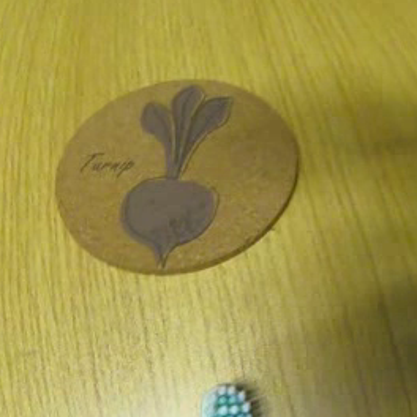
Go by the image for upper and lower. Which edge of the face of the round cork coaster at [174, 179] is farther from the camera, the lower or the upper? upper
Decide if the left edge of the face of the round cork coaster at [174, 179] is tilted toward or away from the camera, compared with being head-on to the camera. away
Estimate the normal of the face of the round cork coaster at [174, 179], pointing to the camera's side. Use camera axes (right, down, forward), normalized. x=-0.13, y=-0.41, z=-0.90
